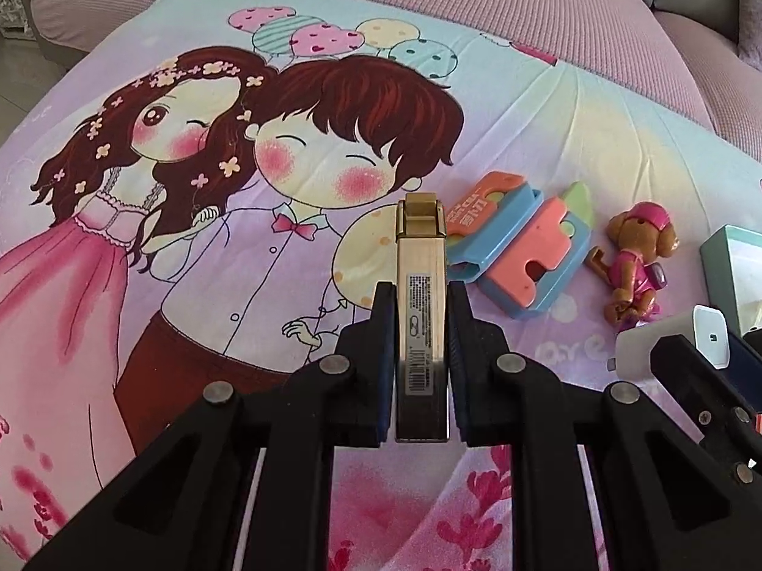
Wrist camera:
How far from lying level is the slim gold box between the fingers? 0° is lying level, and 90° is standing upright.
6 deg
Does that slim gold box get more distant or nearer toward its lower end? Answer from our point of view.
nearer
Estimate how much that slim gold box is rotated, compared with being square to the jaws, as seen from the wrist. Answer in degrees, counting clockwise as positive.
-1
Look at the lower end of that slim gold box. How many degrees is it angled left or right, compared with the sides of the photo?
right by 1 deg
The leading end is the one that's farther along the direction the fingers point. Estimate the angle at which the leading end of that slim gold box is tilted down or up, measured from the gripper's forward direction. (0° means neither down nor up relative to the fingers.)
up by 46 deg
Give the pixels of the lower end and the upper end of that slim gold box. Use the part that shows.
column 424, row 442 and column 419, row 192
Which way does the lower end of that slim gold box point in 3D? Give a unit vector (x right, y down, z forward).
x=-0.02, y=0.96, z=-0.27
